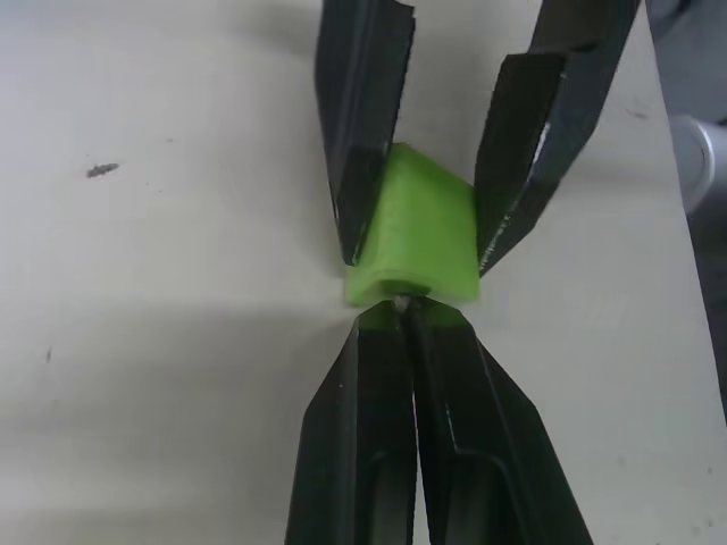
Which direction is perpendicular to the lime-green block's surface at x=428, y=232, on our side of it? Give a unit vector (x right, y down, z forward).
[0.42, -0.13, -0.90]
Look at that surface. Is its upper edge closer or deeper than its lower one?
deeper
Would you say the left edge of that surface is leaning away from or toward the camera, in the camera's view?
toward
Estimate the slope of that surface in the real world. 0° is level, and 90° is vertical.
18°
